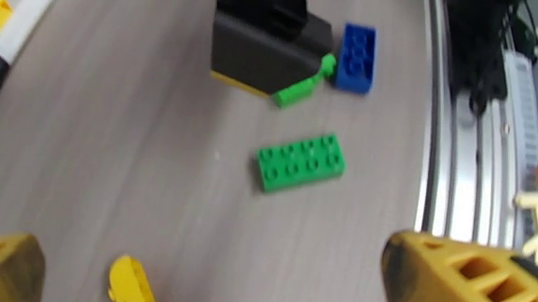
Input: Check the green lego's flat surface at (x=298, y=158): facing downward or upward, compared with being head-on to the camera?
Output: upward
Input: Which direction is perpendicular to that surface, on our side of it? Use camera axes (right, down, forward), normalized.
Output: (0.00, -0.35, -0.94)
